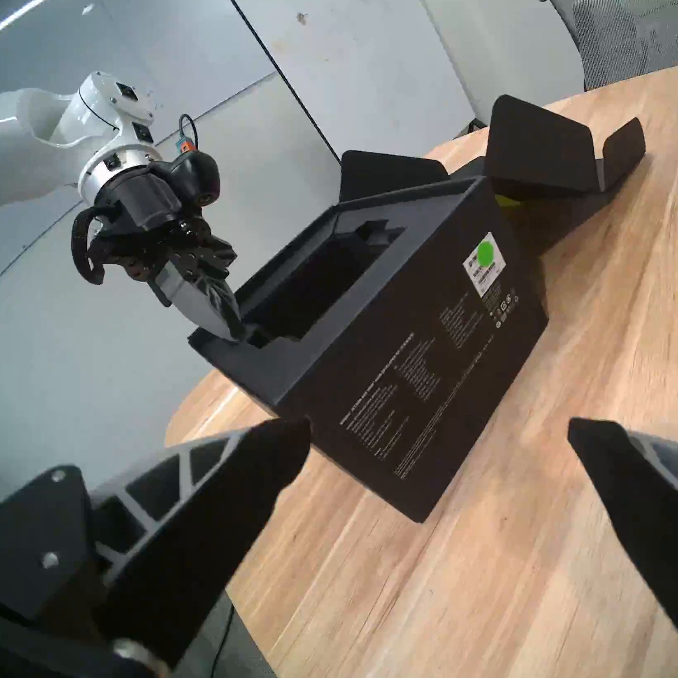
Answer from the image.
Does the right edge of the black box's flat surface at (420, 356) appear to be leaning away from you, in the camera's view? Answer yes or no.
yes
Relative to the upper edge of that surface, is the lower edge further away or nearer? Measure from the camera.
further away
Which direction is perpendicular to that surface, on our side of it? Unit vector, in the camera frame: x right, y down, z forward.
[0.48, 0.14, -0.86]
